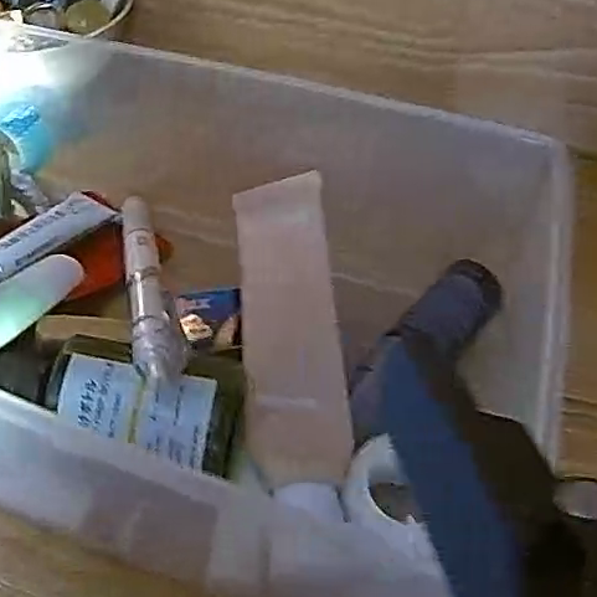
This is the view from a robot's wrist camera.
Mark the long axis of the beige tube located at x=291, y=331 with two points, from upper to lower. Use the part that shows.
x=275, y=175 and x=304, y=488
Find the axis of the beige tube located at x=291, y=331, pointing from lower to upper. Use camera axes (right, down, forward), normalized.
(-0.10, -0.82, 0.56)
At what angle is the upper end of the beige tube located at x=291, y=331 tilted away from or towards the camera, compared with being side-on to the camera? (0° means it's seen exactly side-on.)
away from the camera by 33 deg
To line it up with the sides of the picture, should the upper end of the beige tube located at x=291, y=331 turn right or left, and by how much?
turn it right by 5 deg
